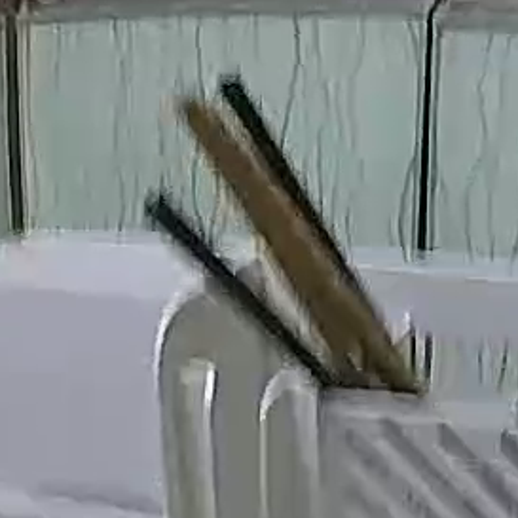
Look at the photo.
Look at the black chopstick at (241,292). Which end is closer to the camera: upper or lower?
Upper
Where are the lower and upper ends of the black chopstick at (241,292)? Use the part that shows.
(333,388) and (148,196)
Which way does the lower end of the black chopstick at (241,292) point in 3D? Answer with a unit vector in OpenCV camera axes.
(0.61, 0.67, 0.43)
